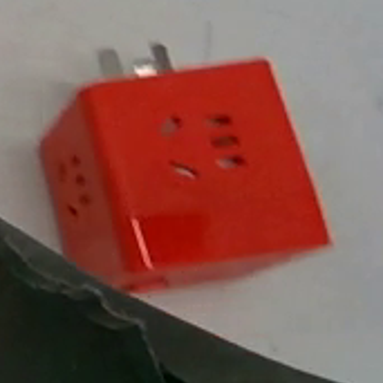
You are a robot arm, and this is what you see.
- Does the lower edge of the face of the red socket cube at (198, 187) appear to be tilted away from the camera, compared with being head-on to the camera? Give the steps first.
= Normal (right, down, forward): (0.34, -0.27, -0.90)
Result: no
